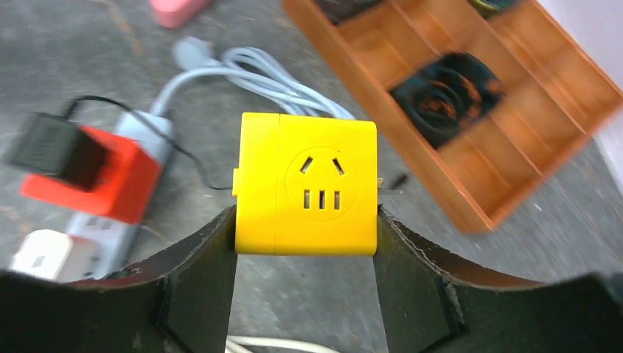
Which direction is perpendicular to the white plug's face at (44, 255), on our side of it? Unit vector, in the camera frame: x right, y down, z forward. x=0.15, y=-0.26, z=-0.95
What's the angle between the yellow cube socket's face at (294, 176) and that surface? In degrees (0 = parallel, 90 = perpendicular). 6 degrees.
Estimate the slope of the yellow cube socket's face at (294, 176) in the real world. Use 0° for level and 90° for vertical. 6 degrees.
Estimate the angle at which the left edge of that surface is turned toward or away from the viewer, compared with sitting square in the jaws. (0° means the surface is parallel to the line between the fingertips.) Toward by 9 degrees.
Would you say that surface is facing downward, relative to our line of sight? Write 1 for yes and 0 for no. 0
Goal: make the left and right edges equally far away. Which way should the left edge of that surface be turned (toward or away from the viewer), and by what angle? Turn it away from the viewer by 6 degrees.
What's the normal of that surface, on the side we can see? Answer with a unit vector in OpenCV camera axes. x=0.16, y=-0.16, z=-0.97
